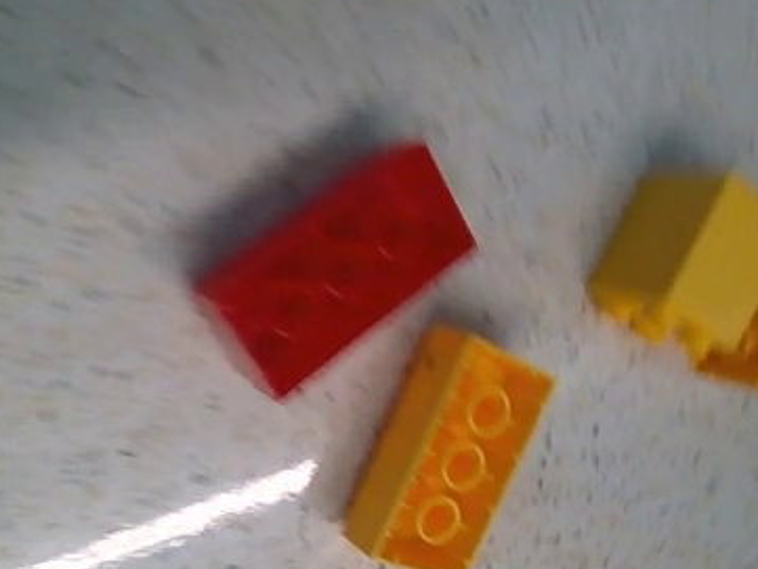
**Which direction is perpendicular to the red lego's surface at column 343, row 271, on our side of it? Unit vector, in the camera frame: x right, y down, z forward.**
x=0.45, y=0.06, z=-0.89

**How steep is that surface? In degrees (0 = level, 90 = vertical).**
2°

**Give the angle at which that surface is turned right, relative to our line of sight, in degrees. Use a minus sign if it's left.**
24

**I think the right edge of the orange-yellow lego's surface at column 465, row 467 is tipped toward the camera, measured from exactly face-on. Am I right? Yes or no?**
No

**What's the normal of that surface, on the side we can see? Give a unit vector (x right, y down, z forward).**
x=0.42, y=0.06, z=-0.90

